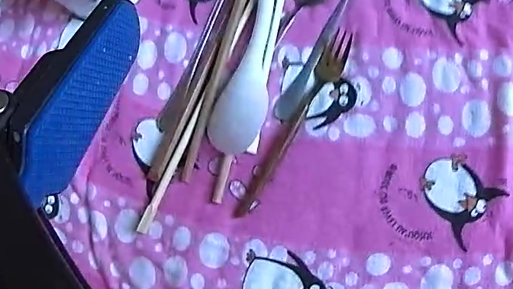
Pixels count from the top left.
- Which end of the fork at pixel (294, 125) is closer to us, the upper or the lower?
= Lower.
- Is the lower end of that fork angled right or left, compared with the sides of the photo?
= Left.
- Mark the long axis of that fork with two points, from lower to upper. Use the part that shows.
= (237, 215) and (349, 32)
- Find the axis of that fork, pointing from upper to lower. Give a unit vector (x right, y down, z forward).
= (-0.52, 0.85, -0.09)
